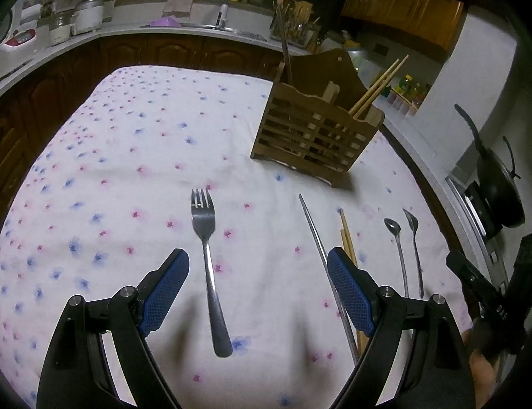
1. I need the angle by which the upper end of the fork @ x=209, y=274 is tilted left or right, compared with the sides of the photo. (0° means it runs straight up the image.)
8 deg left
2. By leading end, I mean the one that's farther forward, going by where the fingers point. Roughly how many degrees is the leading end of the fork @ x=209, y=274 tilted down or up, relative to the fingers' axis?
38 deg up
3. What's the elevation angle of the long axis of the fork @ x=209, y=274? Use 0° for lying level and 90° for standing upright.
0 deg
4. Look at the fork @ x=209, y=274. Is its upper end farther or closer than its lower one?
Farther
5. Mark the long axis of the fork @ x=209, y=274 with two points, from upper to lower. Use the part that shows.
x=201, y=188 and x=224, y=357
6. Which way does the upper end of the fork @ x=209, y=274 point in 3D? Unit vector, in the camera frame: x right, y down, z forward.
(-0.23, -0.82, 0.53)
